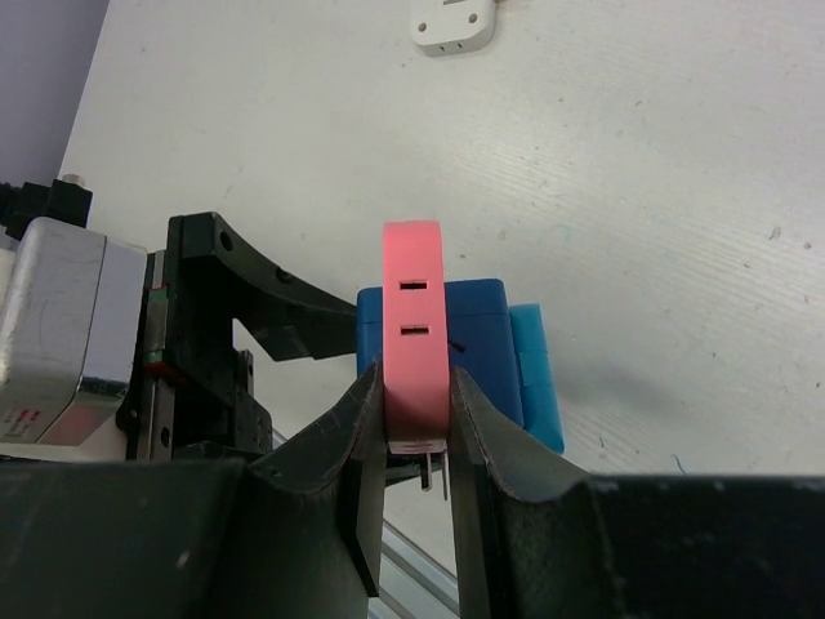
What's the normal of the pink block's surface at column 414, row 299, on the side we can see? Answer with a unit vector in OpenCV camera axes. (-0.02, -0.31, -0.95)
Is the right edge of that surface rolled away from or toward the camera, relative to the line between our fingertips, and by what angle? 0°
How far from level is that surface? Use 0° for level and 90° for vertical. 31°
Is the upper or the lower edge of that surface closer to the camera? Lower
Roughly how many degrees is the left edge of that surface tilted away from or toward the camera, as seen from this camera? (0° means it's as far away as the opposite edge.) Away by 1°
